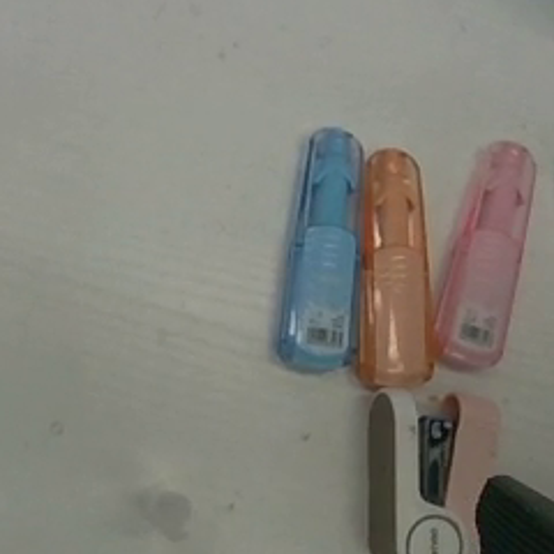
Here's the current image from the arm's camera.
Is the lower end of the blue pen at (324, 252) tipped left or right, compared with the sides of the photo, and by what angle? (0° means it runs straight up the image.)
Left by 4°.

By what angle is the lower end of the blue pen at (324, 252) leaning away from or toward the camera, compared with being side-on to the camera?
Toward the camera by 17°.

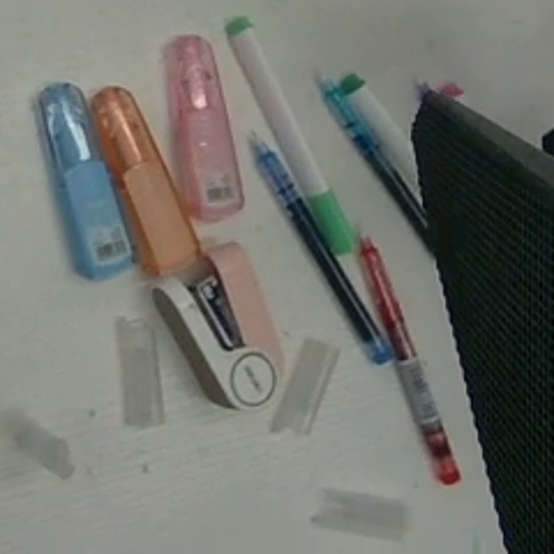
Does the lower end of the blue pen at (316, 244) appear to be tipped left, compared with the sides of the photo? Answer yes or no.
No.

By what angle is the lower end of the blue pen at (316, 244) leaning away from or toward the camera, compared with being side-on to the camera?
Away from the camera by 12°.

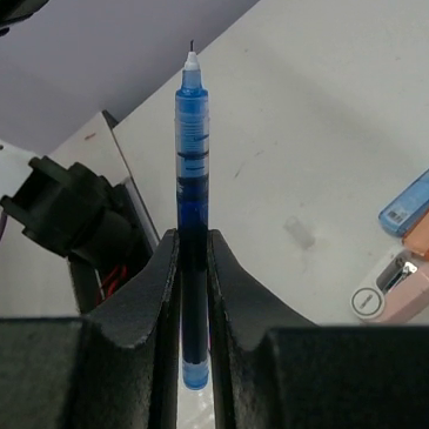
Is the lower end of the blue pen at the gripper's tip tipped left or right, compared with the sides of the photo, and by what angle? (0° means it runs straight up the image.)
Right by 1°.

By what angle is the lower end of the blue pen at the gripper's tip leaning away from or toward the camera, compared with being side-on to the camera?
Away from the camera by 30°.

